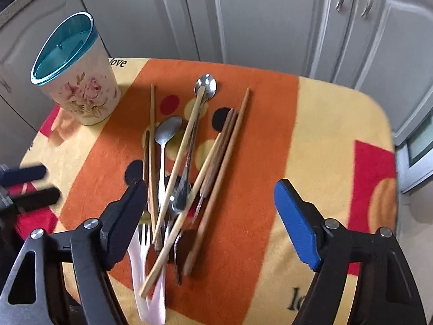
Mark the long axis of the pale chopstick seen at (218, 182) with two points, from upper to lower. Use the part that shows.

(248, 88) and (184, 274)

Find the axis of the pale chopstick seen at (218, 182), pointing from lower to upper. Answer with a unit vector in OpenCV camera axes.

(0.31, -0.88, 0.36)

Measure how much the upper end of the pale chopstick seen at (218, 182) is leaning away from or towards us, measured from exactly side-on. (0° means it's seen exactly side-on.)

21 degrees away from us

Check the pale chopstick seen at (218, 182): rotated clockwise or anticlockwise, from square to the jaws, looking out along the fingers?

clockwise

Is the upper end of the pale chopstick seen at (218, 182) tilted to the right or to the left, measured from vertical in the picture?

to the right

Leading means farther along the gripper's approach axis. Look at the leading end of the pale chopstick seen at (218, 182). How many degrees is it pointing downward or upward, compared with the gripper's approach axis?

44 degrees upward

